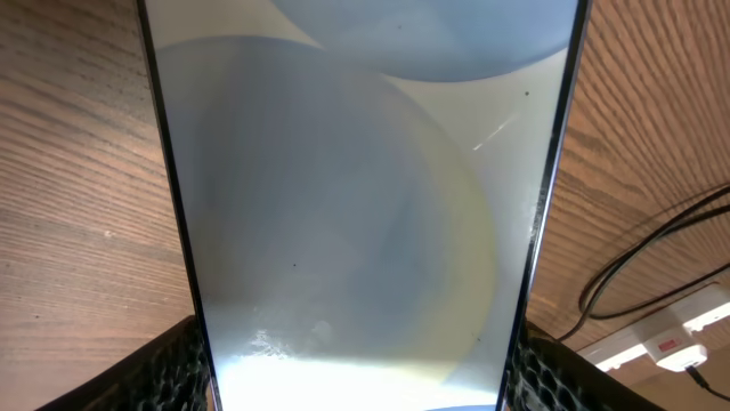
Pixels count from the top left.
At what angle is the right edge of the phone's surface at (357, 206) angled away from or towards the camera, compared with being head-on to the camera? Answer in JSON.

{"direction": "towards", "degrees": 4}

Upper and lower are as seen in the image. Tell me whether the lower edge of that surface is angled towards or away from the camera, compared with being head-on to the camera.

Away

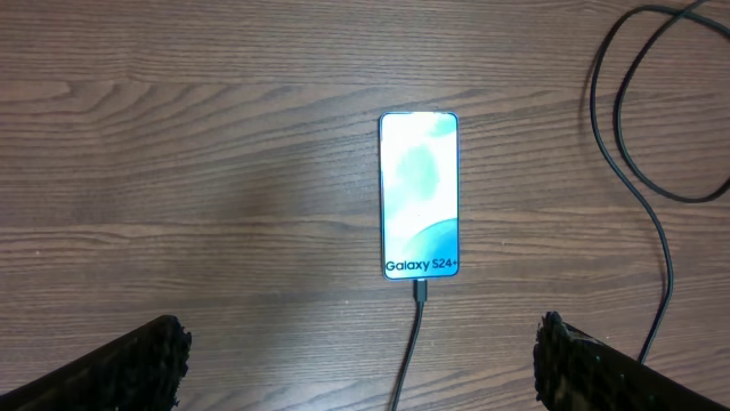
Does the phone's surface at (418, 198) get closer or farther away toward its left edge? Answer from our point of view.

Closer

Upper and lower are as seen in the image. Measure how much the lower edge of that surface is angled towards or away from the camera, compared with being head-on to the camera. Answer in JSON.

{"direction": "away", "degrees": 3}

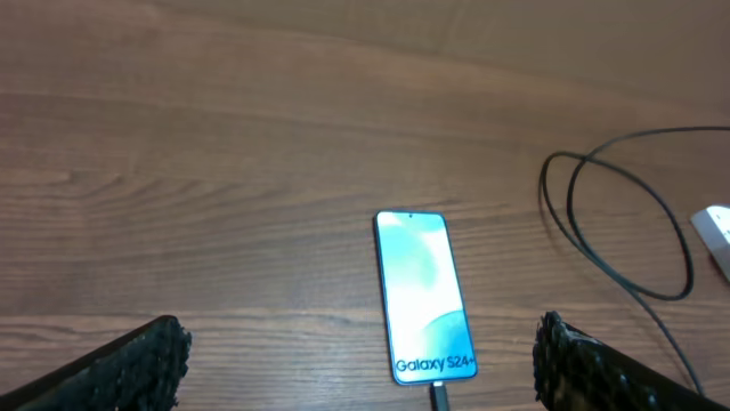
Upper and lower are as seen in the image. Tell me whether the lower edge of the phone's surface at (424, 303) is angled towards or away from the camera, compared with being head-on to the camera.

Towards

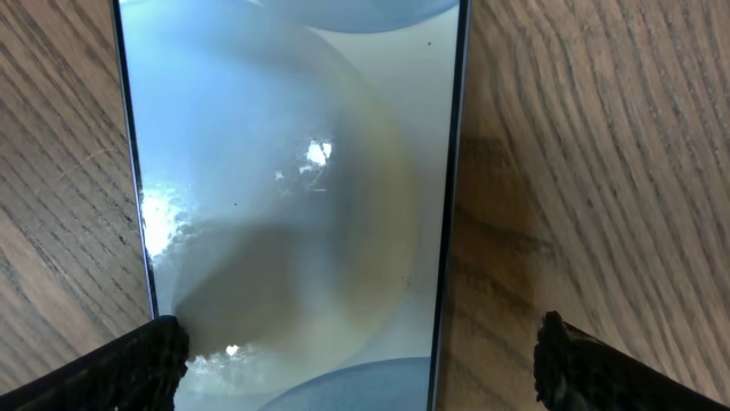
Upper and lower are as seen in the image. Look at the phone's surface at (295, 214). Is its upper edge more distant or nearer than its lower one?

Nearer

